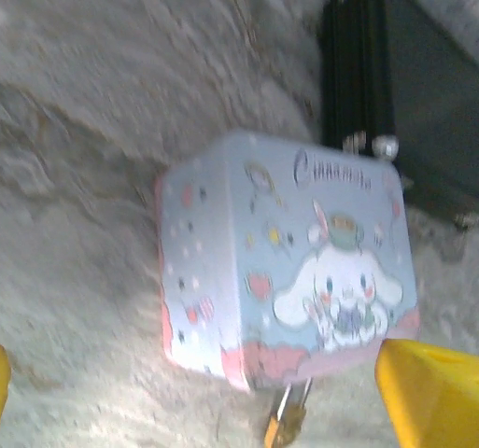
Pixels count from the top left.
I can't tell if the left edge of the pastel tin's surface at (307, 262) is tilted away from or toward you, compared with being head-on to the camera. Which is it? Toward
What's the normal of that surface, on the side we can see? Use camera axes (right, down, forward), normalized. x=0.67, y=-0.15, z=-0.73
